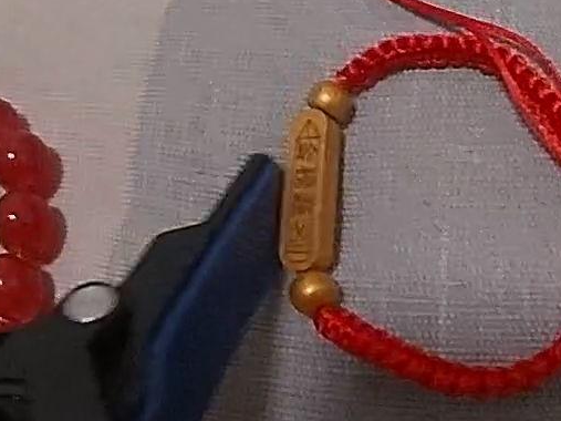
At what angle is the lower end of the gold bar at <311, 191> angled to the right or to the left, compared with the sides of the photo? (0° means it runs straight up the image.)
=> 4 degrees to the left
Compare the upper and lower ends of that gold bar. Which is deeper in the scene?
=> the upper end
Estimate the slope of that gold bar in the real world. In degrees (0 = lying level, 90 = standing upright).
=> 2 degrees
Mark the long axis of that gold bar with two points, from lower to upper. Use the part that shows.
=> <306, 274> and <318, 108>
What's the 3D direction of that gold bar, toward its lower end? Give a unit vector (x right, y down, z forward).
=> [-0.10, 0.95, -0.31]
